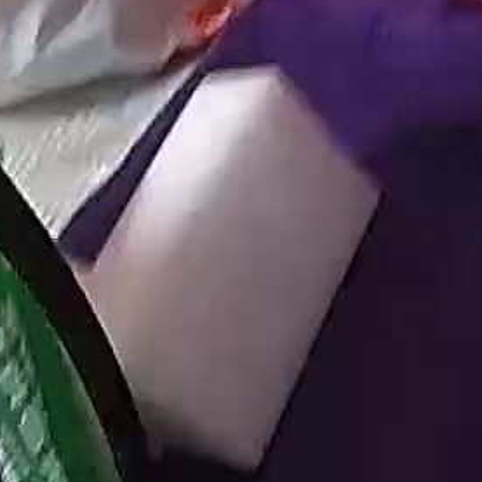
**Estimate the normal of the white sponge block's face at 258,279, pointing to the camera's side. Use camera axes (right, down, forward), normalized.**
[0.61, 0.02, -0.79]

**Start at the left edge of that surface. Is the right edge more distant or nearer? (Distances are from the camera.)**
more distant

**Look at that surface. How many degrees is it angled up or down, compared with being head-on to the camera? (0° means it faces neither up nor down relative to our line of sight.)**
down by 3°

